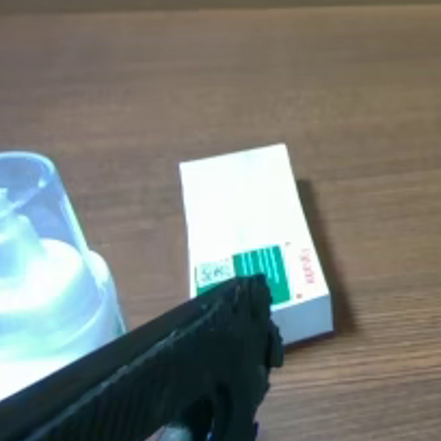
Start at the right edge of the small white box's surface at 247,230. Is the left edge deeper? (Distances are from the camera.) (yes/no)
yes
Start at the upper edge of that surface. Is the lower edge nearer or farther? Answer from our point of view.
nearer
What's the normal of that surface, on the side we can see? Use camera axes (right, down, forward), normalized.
(-0.23, -0.76, -0.60)
